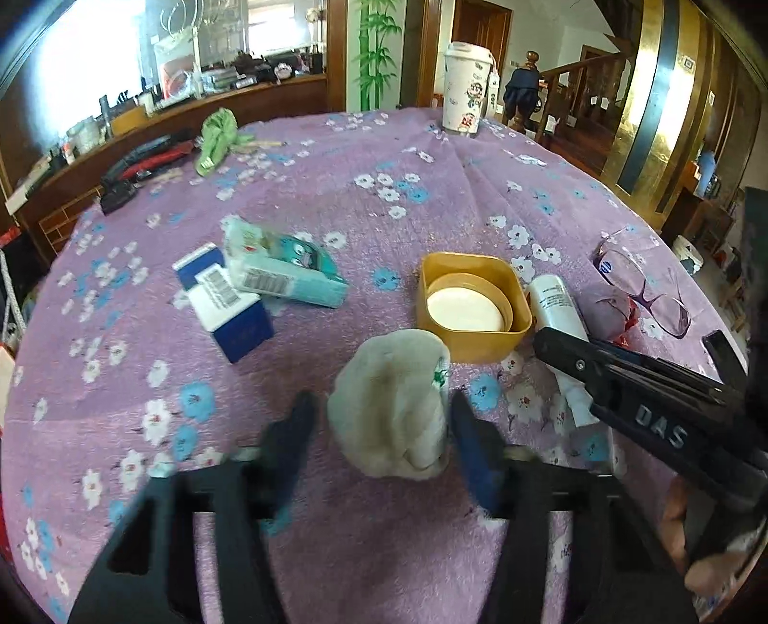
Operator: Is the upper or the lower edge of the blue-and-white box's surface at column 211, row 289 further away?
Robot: The upper edge.
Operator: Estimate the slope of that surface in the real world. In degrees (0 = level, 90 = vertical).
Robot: 1°.
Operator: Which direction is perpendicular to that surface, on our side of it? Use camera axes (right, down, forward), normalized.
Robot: (0.03, -0.61, -0.79)
